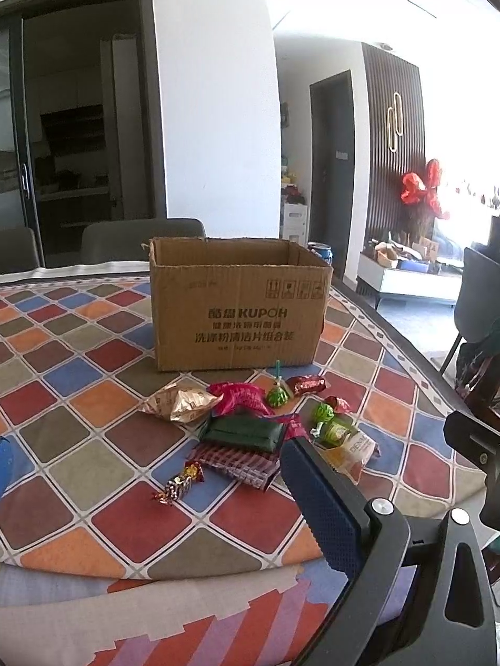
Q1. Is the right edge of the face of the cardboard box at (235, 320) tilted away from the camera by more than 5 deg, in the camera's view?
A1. Yes

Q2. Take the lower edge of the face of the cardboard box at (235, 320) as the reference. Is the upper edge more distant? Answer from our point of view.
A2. No

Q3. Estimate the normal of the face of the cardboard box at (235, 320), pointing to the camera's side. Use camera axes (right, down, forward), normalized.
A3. (0.23, 0.51, -0.83)

